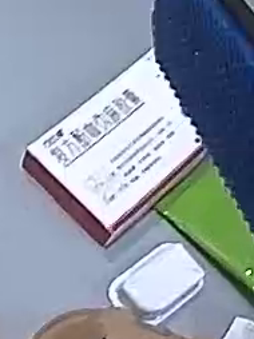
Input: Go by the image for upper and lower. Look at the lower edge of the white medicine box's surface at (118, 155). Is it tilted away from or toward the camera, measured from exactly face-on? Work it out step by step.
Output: Normal (right, down, forward): x=0.26, y=-0.44, z=-0.86
Result: Toward.
